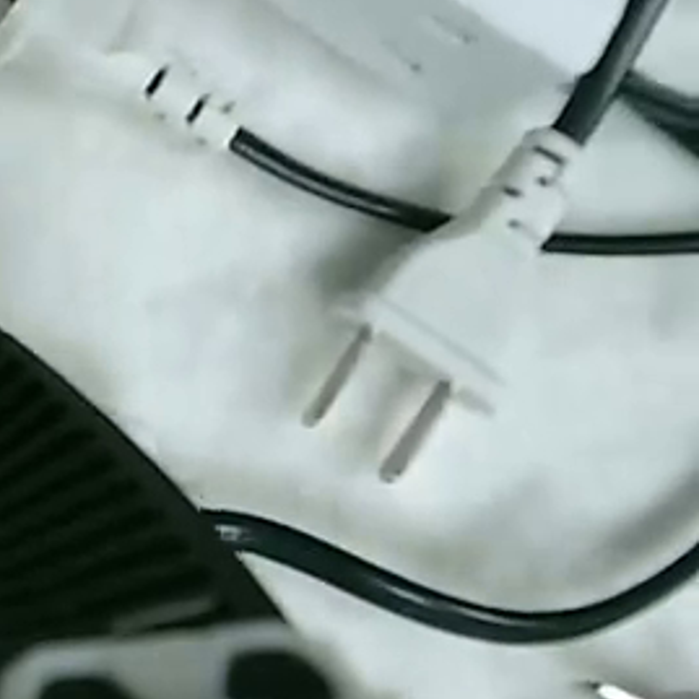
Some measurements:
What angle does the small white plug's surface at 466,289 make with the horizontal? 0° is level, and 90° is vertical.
5 deg

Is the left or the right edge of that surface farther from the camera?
The right edge

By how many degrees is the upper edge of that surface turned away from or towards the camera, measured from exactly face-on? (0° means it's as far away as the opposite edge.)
Away from the camera by 8 deg

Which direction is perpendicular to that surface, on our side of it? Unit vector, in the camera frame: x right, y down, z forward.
(0.39, -0.08, -0.92)

